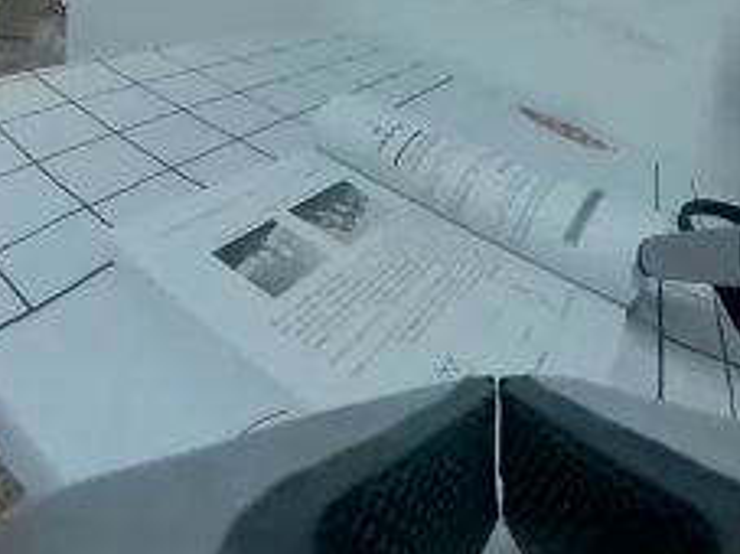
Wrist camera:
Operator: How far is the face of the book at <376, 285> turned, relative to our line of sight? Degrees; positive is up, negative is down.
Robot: 46
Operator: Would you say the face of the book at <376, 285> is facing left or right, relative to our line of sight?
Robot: Right.
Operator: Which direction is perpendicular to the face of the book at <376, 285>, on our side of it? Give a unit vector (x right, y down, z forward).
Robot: (0.13, -0.72, -0.68)
